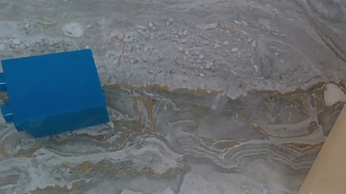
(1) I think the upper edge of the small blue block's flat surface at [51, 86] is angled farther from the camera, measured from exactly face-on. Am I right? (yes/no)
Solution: yes
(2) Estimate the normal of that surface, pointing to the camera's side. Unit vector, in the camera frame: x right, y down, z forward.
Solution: (0.09, -0.33, -0.94)
